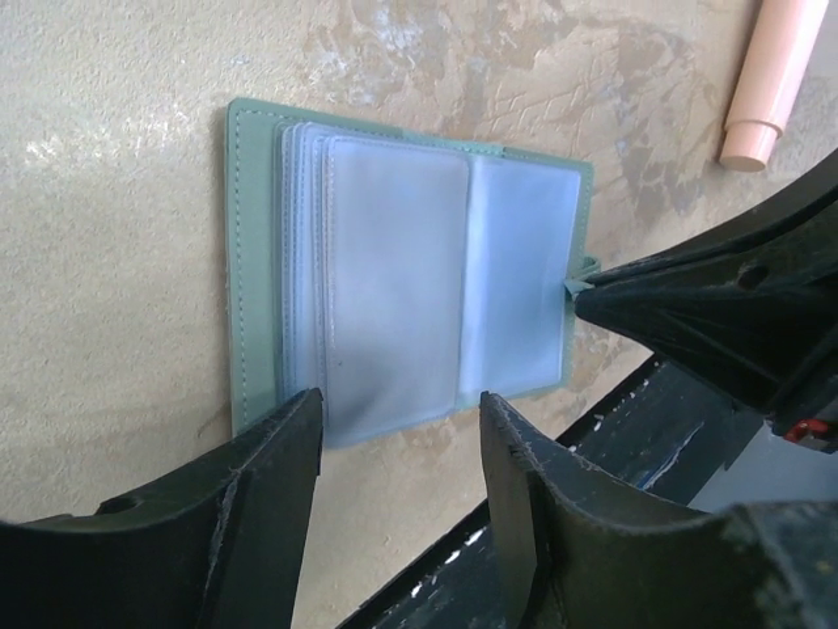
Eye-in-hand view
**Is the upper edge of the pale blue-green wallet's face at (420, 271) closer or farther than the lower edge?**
closer

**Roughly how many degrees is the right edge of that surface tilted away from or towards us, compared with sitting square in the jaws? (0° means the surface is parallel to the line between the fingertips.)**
35° away

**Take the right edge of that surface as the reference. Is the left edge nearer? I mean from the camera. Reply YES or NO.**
YES

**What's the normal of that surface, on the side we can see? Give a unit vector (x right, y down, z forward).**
[0.58, 0.18, -0.80]

